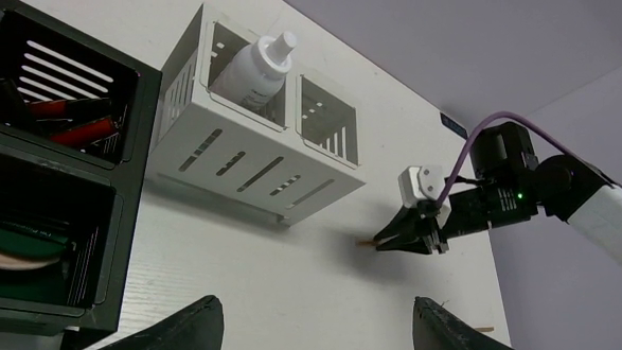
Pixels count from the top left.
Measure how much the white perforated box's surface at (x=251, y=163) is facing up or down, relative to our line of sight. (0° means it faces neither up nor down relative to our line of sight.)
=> down by 56°
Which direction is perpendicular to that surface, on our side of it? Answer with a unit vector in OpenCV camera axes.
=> [0.01, 0.84, -0.54]
